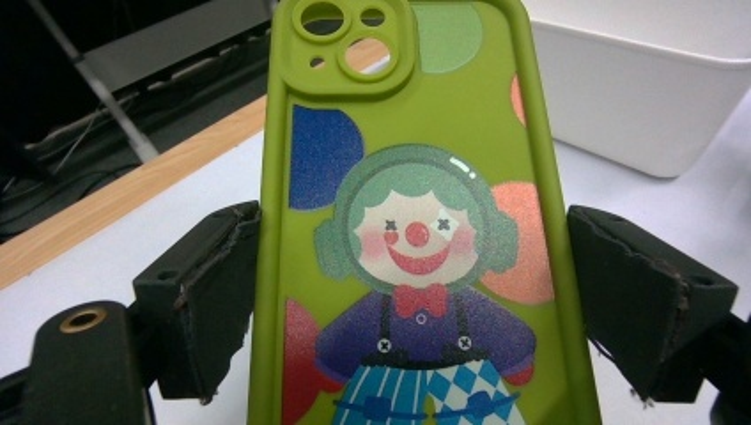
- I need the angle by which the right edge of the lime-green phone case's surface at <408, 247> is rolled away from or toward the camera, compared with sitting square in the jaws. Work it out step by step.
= Normal (right, down, forward): (0.00, -0.29, -0.96)
Line between the fingertips: (1.00, 0.00, 0.00)
Result: 0°
